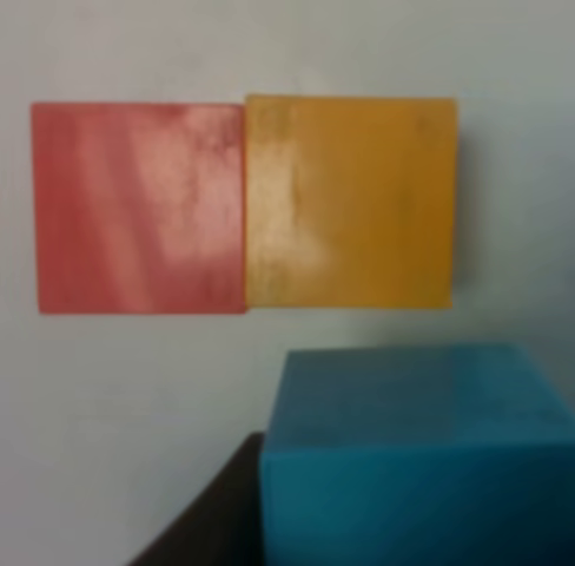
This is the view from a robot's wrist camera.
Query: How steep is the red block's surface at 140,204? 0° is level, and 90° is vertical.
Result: 0 deg.
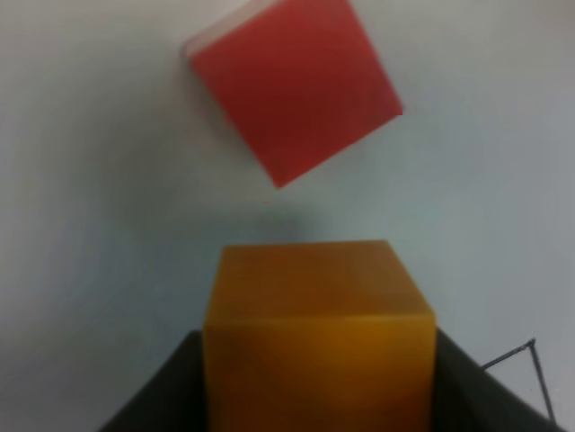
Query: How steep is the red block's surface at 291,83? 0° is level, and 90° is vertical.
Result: 3 deg.
